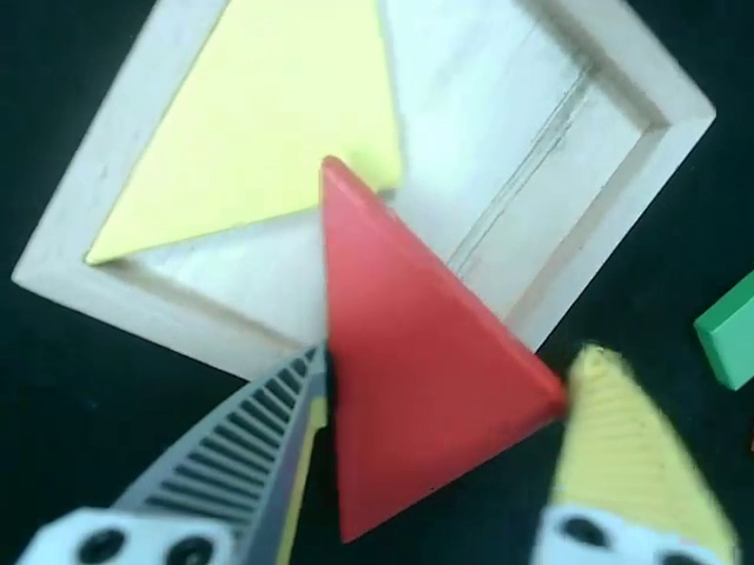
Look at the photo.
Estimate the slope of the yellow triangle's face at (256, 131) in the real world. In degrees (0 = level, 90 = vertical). 0°
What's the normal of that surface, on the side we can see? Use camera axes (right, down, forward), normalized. (0.32, 0.33, -0.89)
